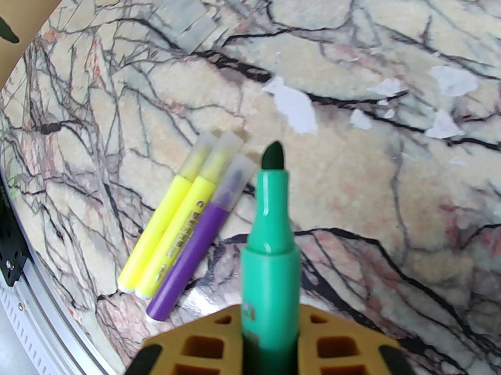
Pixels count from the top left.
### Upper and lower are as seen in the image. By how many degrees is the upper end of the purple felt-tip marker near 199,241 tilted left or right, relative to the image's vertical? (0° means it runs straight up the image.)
30° right

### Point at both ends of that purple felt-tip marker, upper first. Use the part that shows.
249,158 and 152,322

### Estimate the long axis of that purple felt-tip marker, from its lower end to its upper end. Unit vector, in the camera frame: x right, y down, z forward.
x=0.51, y=-0.86, z=0.06

